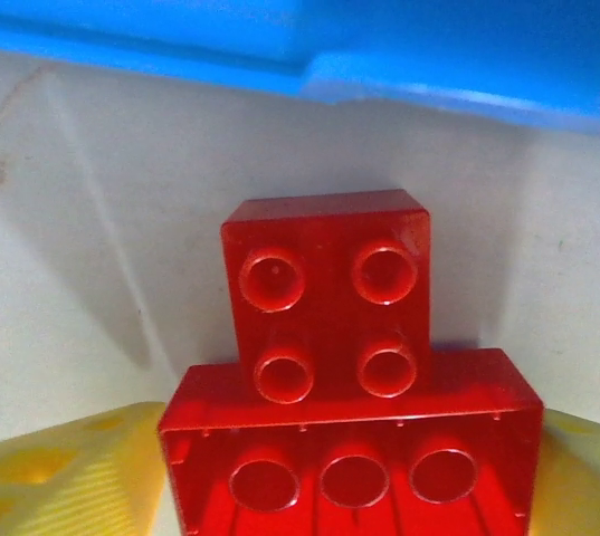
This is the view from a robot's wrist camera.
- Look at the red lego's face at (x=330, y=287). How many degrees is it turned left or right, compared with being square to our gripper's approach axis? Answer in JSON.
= {"direction": "right", "degrees": 2}
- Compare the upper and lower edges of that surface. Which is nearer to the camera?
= upper
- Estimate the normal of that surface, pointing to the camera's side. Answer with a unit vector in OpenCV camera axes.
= [-0.05, 0.29, -0.95]
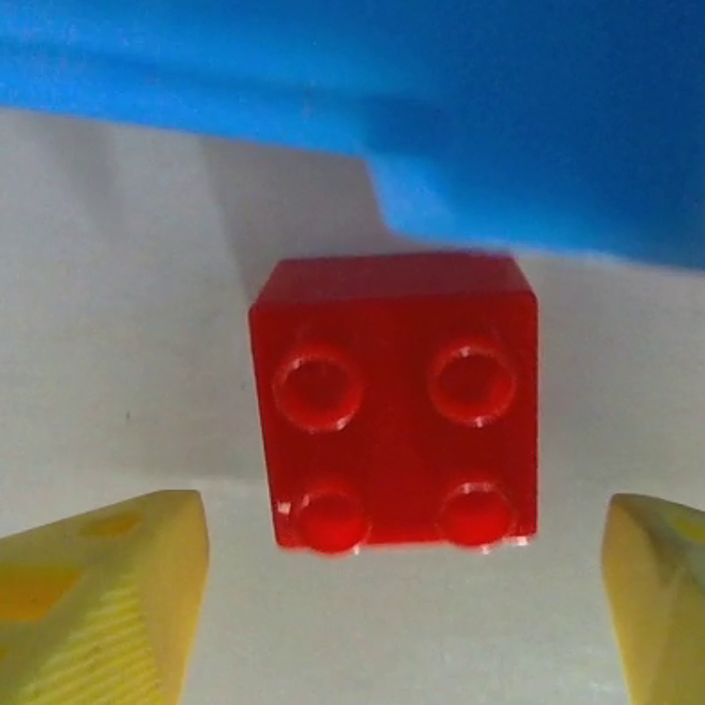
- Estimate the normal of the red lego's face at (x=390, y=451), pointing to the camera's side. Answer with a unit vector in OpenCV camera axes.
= [-0.09, 0.27, -0.96]
